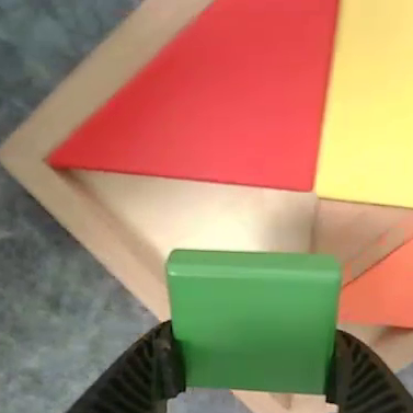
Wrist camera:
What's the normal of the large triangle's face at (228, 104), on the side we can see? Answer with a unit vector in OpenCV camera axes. [-0.13, 0.26, -0.96]
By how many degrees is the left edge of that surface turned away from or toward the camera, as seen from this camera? 5 deg away
